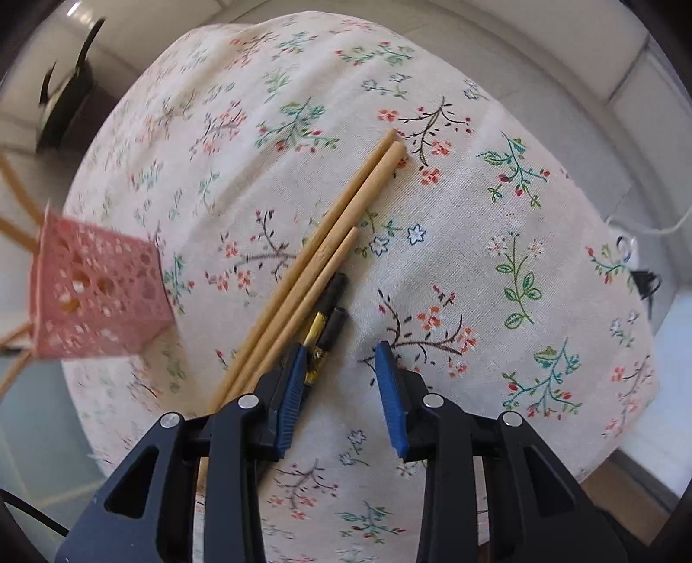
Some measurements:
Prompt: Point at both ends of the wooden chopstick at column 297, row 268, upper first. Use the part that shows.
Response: column 395, row 130 and column 210, row 412

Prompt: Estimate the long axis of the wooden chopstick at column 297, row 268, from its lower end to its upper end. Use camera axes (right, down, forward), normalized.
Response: (0.56, -0.82, -0.05)

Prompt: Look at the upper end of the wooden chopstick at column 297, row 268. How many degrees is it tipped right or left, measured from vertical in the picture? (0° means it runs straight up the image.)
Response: right by 33°

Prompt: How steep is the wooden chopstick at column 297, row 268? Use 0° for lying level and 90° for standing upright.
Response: 1°

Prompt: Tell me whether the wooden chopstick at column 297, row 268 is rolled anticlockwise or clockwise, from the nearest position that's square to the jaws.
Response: clockwise

